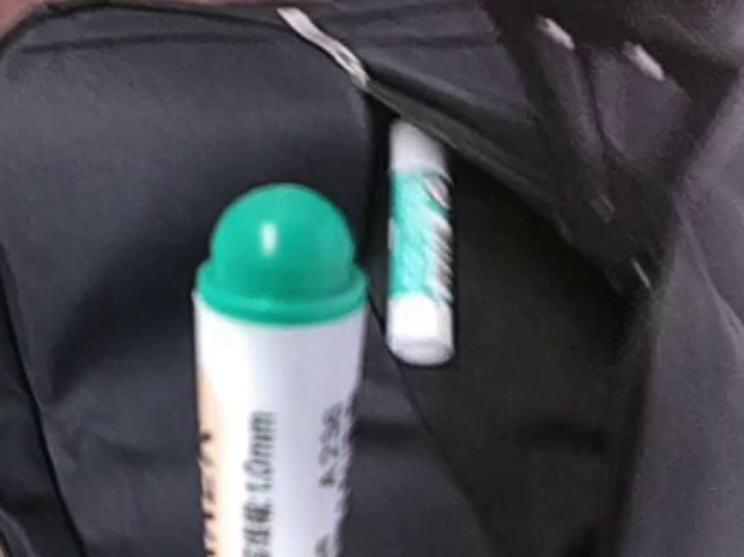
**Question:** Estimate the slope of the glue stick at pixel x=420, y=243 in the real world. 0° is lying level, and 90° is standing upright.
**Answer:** 4 degrees

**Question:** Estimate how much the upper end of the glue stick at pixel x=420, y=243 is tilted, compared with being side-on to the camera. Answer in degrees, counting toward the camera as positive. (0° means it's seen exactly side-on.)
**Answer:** -26

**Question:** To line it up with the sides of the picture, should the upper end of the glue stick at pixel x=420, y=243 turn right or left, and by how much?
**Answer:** 0 degrees

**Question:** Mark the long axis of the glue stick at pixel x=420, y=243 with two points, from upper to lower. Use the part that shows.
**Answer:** x=418, y=122 and x=419, y=364

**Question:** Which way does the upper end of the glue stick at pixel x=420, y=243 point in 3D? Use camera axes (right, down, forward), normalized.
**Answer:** (0.03, -0.92, 0.38)

